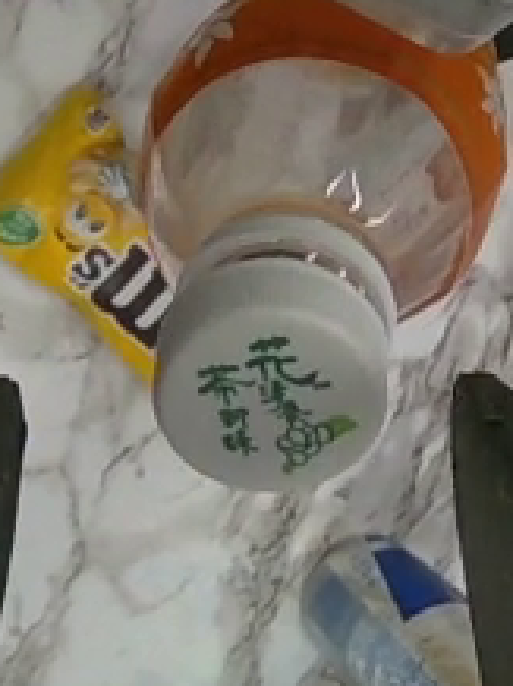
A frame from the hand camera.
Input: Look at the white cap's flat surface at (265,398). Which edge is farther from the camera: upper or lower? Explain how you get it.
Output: Normal (right, down, forward): x=-0.09, y=0.58, z=-0.81
Result: Lower
